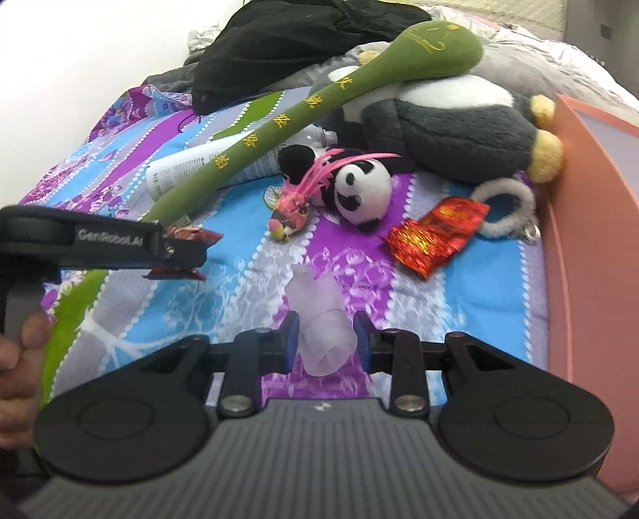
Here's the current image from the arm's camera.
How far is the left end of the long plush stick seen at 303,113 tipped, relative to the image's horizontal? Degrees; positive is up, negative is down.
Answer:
-31
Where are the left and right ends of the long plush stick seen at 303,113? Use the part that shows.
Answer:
150,228 and 473,30
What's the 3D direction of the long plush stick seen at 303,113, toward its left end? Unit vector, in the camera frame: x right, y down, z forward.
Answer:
(-0.84, 0.52, 0.14)
